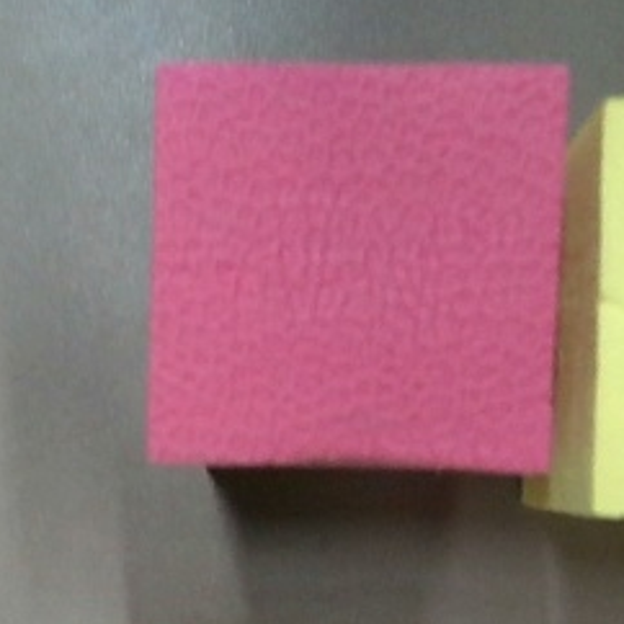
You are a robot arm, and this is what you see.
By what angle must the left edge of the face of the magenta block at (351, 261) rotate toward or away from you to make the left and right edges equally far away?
0 deg
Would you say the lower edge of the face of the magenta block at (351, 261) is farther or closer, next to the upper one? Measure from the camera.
Closer
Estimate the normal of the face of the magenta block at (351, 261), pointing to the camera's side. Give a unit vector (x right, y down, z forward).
x=-0.04, y=-0.15, z=-0.99
